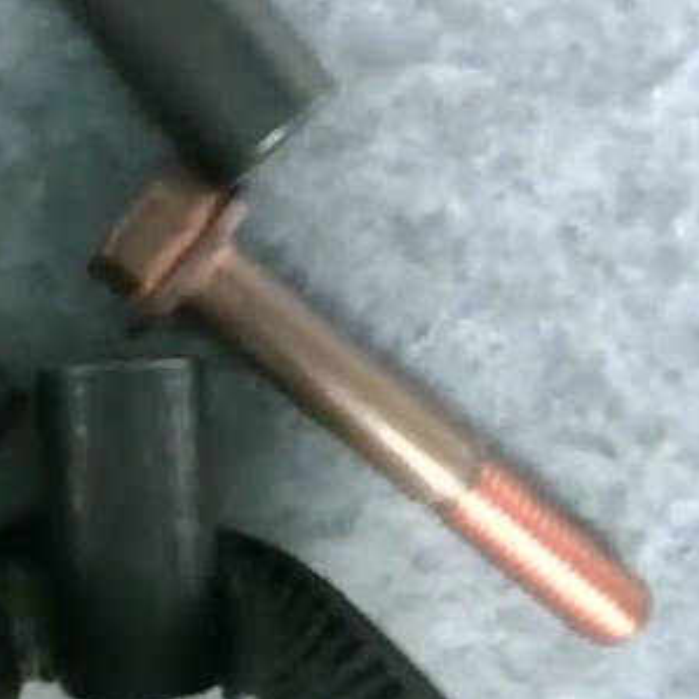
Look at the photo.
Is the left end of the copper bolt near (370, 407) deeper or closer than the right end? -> closer
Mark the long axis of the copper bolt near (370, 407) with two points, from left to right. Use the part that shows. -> (130, 205) and (637, 632)
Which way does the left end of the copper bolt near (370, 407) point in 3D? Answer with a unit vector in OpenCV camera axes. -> (-0.73, -0.63, -0.25)
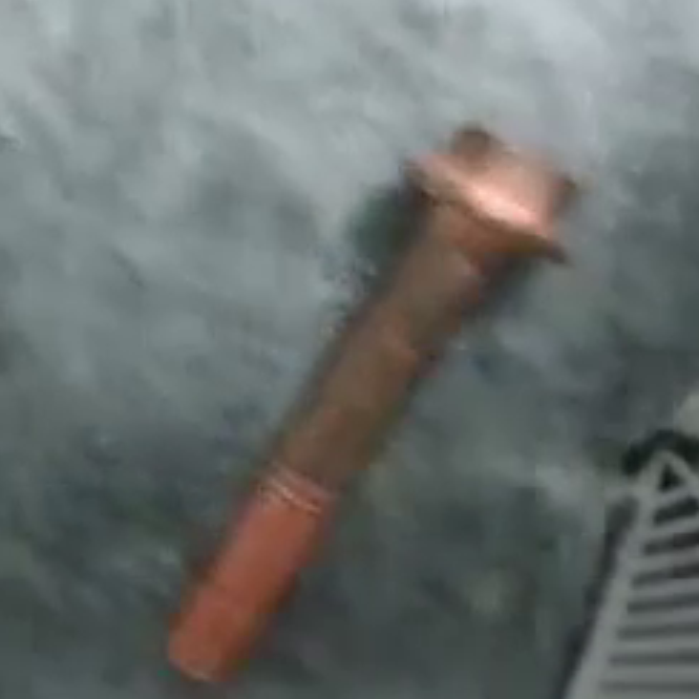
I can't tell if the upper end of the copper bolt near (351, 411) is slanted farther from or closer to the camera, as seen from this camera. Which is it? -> closer to the camera
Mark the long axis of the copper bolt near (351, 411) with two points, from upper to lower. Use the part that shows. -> (523, 150) and (180, 671)
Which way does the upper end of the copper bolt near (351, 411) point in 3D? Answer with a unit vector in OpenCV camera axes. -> (0.53, -0.83, -0.19)
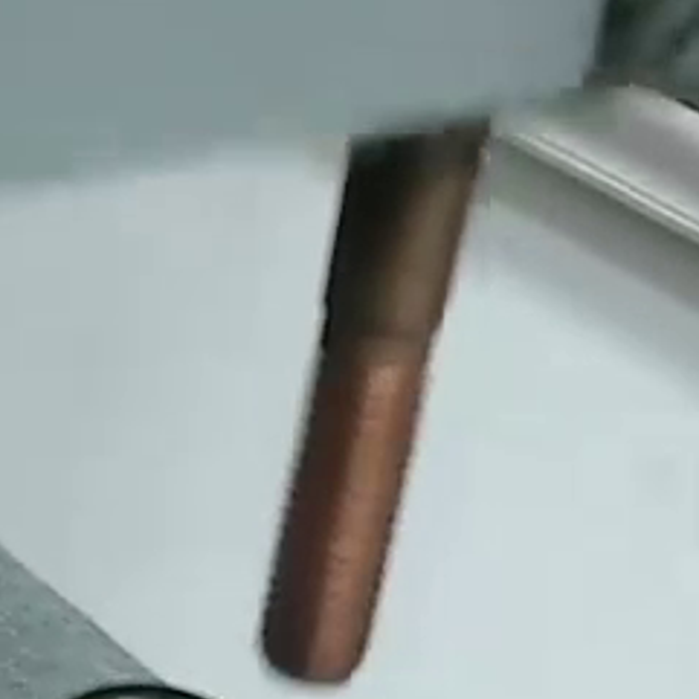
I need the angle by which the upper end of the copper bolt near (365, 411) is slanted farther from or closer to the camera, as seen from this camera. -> closer to the camera by 7°
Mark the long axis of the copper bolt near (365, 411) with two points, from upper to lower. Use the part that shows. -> (427, 119) and (308, 680)
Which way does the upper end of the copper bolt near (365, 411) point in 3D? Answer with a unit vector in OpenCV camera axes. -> (0.19, -0.98, -0.08)
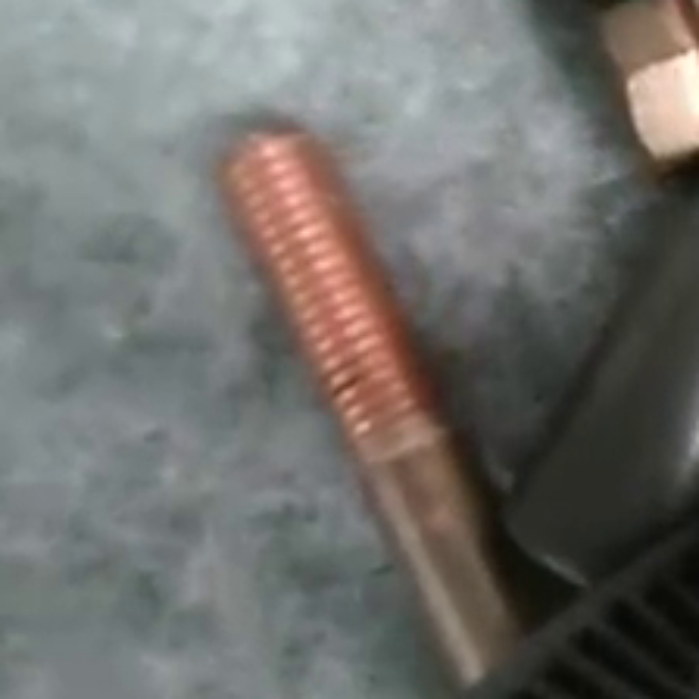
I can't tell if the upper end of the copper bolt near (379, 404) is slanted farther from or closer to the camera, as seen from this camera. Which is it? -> farther from the camera
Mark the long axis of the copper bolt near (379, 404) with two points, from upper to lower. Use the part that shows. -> (260, 130) and (493, 670)
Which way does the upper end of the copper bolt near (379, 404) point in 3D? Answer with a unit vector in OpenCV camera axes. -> (-0.37, -0.91, 0.20)
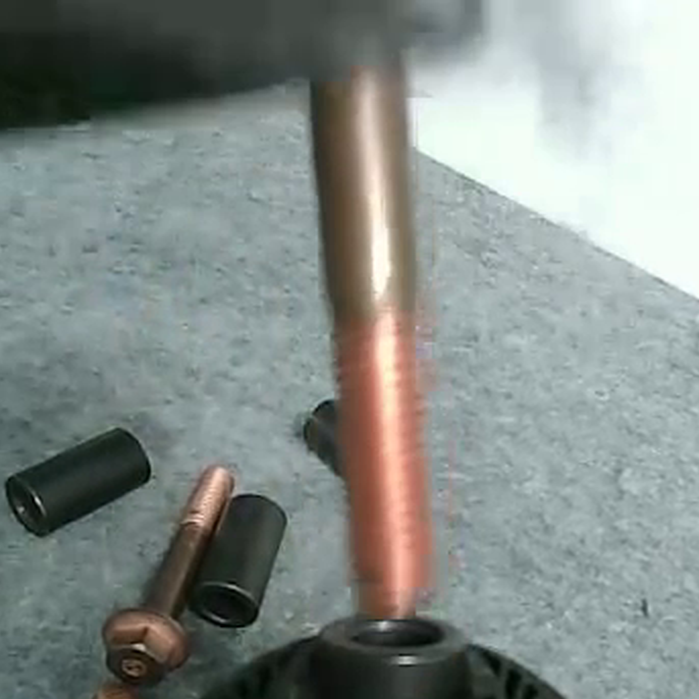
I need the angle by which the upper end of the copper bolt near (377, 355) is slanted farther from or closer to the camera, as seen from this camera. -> farther from the camera by 1°
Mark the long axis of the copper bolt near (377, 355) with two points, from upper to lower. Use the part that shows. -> (355, 67) and (396, 617)
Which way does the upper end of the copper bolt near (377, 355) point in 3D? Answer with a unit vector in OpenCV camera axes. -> (-0.07, -1.00, 0.02)
